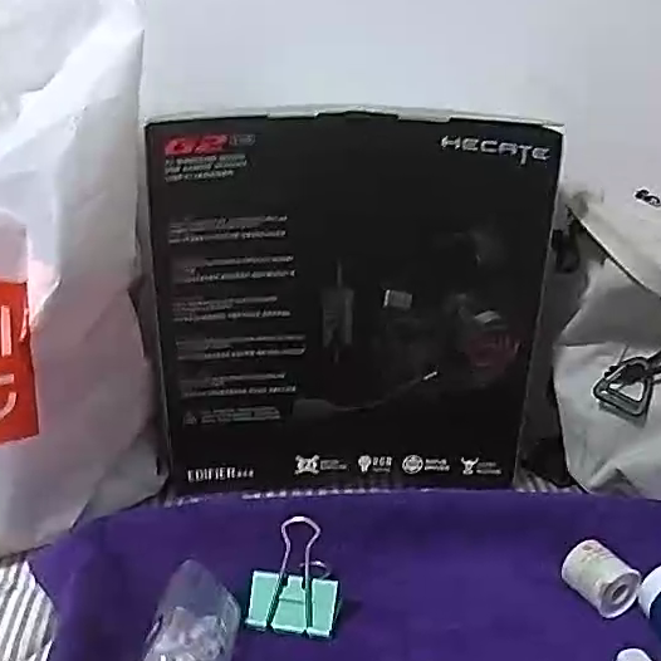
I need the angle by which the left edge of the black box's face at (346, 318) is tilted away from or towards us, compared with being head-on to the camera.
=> towards by 4°
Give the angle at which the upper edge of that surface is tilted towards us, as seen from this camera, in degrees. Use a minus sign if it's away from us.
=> 16
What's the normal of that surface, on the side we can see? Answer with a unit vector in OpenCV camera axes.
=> (0.05, 0.30, -0.95)
